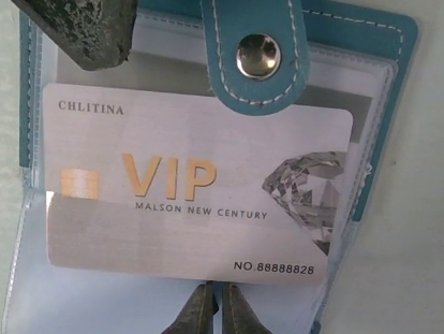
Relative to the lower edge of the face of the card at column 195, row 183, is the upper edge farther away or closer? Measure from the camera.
closer
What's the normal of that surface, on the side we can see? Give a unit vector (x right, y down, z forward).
(0.02, 0.20, -0.98)
